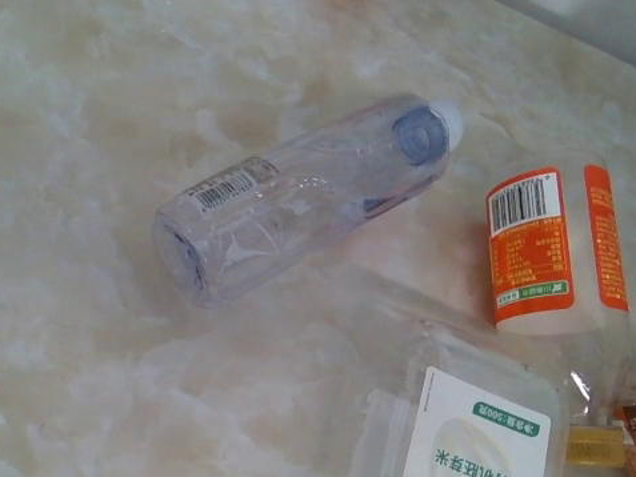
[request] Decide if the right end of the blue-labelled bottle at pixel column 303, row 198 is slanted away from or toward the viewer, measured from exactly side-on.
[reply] away from the viewer
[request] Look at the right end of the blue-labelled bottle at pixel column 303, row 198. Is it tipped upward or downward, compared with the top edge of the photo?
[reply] upward
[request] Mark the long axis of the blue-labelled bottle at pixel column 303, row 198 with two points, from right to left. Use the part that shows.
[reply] column 457, row 110 and column 169, row 274
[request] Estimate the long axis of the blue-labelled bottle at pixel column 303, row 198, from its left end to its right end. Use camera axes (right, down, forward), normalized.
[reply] x=0.67, y=-0.41, z=0.62
